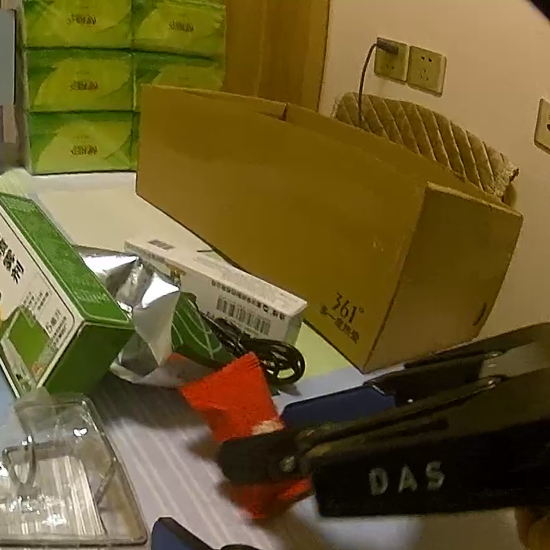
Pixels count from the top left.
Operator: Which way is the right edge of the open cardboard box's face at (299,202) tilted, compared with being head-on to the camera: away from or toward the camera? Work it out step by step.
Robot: Normal (right, down, forward): [-0.73, 0.10, -0.67]
Result: Toward the camera
